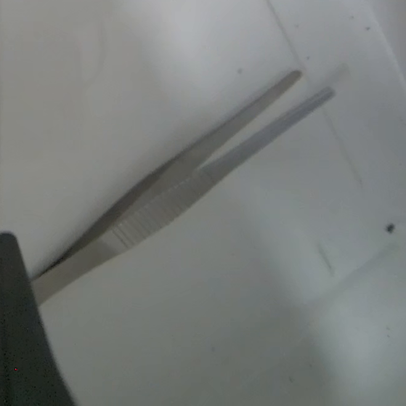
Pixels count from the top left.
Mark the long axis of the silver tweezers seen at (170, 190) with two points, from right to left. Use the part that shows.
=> (321, 78) and (33, 292)
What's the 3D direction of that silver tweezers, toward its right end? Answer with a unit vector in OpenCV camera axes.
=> [0.80, -0.60, -0.08]
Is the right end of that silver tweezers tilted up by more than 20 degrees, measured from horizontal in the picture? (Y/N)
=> Y
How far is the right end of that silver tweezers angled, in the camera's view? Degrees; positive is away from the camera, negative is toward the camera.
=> -7
